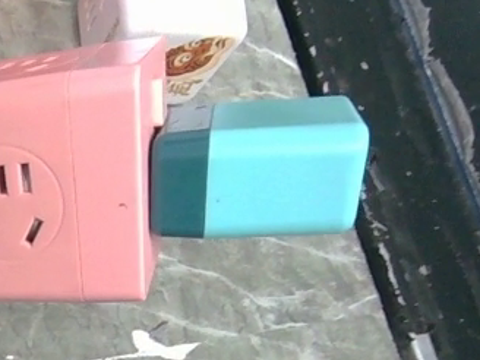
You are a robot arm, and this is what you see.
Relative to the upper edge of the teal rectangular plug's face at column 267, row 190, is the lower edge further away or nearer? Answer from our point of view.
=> Further away.
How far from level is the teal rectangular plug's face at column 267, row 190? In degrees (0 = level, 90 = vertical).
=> 47°.
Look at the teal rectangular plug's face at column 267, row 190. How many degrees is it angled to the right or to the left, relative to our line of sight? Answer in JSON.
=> {"direction": "right", "degrees": 8}
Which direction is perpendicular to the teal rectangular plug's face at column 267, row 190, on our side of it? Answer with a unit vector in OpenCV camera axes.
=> (0.10, 0.21, -0.97)
